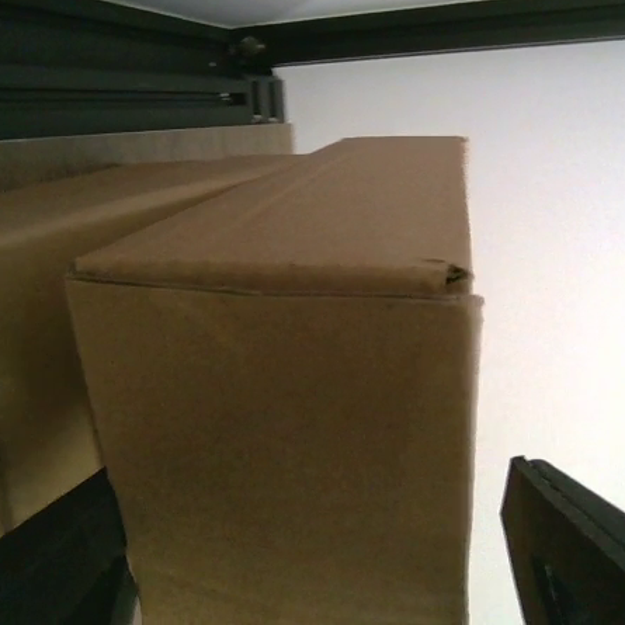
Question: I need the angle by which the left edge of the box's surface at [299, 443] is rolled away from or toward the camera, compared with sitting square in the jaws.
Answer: 10 degrees away from the camera

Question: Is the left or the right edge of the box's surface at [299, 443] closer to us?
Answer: the right edge

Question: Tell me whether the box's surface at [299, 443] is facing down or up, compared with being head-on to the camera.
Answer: down

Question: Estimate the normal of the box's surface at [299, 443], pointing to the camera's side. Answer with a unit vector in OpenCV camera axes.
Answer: x=-0.19, y=0.38, z=-0.90

